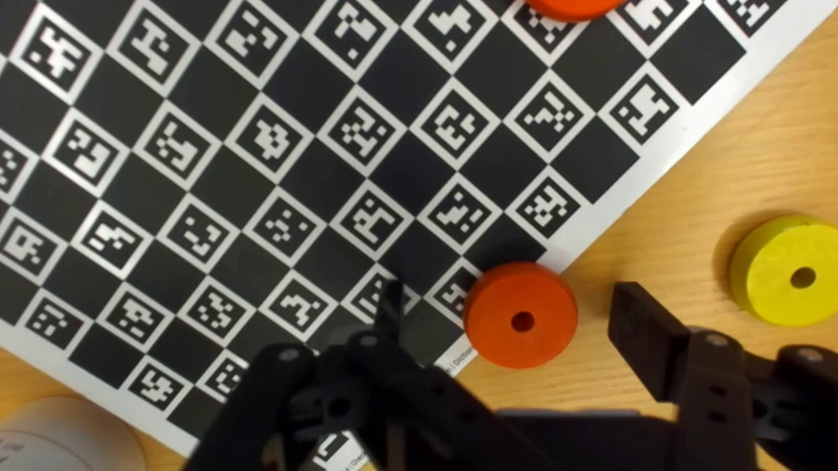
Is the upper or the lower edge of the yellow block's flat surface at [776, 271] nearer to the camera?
upper
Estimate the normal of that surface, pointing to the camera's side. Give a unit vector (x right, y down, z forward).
[-0.05, 0.27, -0.96]
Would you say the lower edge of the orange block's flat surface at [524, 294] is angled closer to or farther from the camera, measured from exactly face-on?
farther
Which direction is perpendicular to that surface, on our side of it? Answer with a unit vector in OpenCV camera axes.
[-0.01, 0.29, -0.96]
